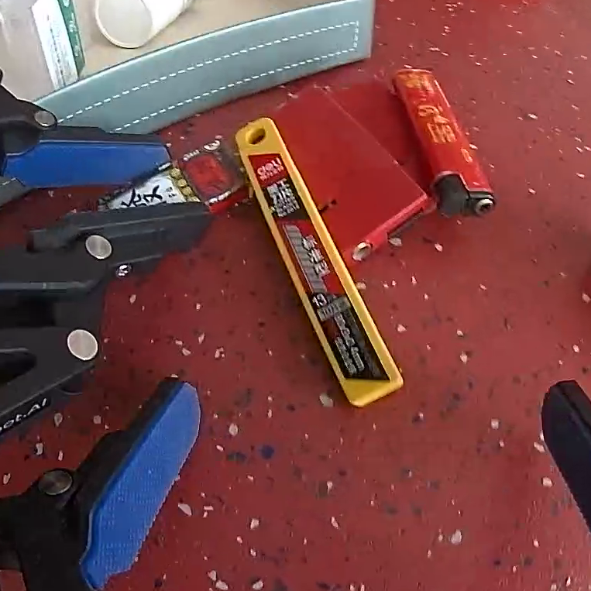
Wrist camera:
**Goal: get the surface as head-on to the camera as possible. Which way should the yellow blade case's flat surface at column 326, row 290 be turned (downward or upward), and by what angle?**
Turn it down by 18 degrees

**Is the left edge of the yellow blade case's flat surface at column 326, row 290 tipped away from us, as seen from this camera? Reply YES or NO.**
YES

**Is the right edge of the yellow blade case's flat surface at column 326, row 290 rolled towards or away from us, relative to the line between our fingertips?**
Towards

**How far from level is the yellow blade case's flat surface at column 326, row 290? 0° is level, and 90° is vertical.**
23 degrees

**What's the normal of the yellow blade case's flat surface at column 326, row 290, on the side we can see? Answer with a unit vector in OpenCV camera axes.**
(-0.34, -0.29, -0.89)

